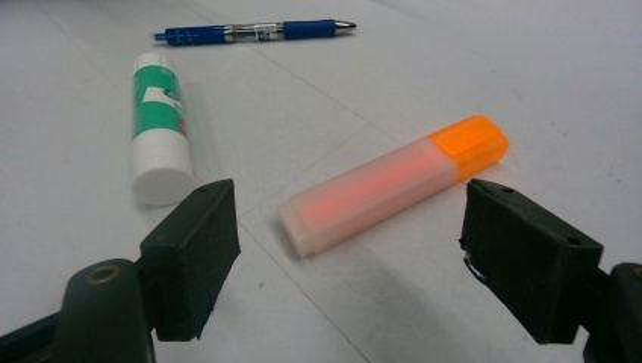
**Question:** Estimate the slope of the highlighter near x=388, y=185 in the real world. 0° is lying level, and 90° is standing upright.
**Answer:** 2°

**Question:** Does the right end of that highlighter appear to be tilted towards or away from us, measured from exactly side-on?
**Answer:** away

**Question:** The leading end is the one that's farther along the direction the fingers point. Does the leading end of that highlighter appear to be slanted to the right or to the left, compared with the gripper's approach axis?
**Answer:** right

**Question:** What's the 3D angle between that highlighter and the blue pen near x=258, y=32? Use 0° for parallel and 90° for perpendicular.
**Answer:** 23°

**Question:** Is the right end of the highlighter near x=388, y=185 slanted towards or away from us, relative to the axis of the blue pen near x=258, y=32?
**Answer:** away

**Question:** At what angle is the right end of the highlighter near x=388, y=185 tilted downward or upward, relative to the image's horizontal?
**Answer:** up by 26°

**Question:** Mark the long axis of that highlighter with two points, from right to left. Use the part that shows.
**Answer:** x=502, y=129 and x=287, y=235

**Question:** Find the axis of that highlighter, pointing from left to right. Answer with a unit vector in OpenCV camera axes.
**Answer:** x=0.88, y=-0.40, z=0.25

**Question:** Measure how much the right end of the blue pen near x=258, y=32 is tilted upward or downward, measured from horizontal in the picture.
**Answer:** up by 3°

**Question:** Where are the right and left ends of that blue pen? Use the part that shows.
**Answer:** x=355, y=26 and x=154, y=38

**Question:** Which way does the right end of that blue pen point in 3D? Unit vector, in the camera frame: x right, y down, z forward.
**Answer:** x=1.00, y=-0.08, z=0.05

